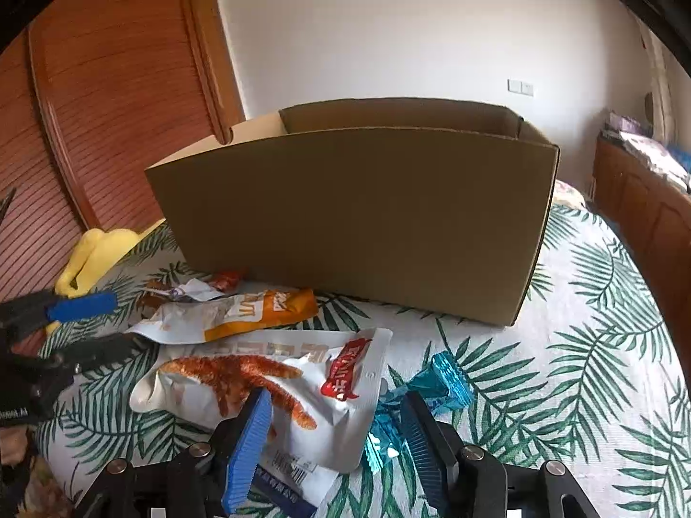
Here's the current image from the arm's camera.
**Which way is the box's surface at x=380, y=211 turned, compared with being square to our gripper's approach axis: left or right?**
left

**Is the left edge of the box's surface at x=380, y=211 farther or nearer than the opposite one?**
farther

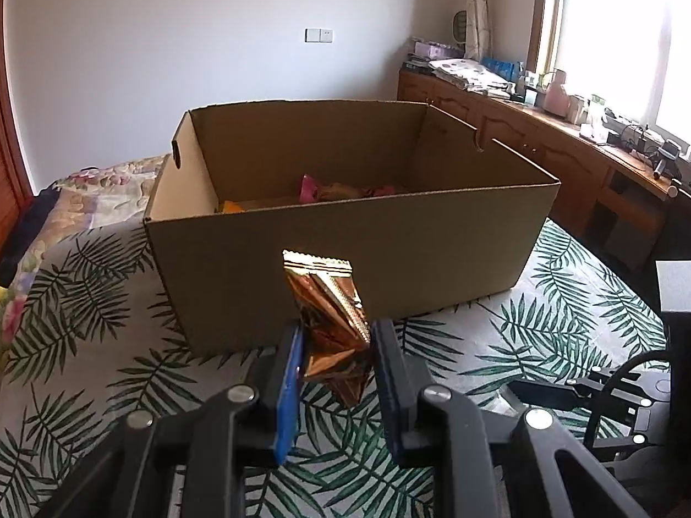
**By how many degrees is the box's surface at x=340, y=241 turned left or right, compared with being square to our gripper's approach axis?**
right by 19 degrees

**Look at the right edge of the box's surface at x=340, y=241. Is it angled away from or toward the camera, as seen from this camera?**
away from the camera

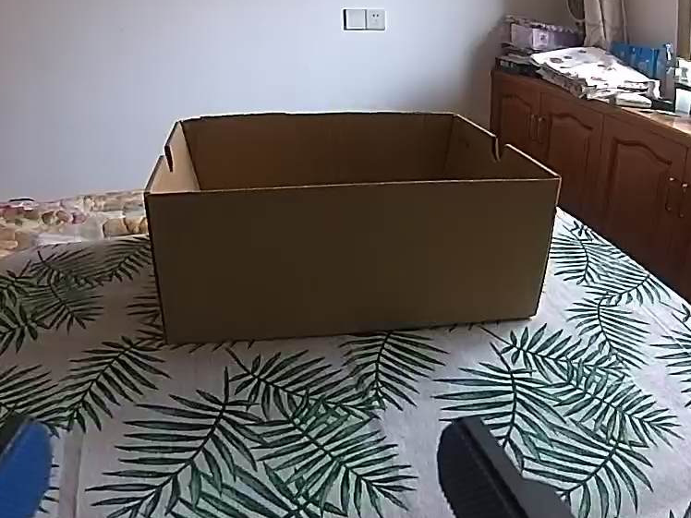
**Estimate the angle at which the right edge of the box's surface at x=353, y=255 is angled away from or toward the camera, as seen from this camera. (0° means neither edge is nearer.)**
away from the camera by 13 degrees

